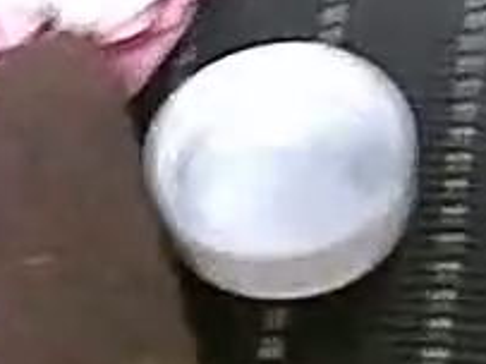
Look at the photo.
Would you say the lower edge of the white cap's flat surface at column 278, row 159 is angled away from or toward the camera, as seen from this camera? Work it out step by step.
Normal (right, down, forward): [-0.12, -0.49, -0.86]
Result: Toward.
